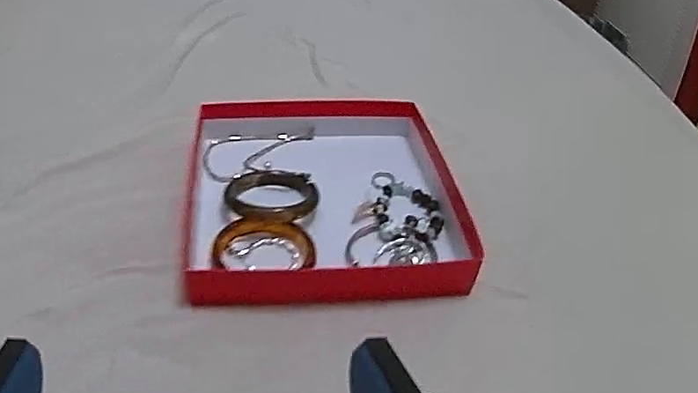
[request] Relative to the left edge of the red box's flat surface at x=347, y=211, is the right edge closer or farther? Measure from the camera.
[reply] Farther.
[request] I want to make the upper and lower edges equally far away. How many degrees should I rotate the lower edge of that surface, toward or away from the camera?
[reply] Turn it 48 degrees away from the camera.
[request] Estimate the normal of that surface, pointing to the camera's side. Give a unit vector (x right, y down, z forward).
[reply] [0.10, -0.76, -0.64]
